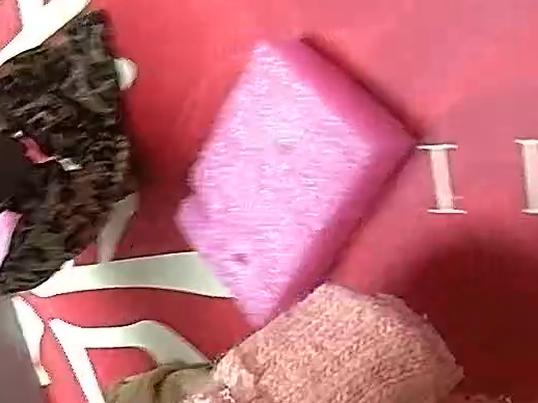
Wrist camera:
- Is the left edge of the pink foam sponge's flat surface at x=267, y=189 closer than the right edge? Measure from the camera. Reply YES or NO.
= NO
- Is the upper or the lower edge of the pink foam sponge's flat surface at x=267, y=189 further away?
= Lower
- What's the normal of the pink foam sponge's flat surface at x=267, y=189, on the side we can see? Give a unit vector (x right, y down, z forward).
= [-0.67, 0.24, -0.70]
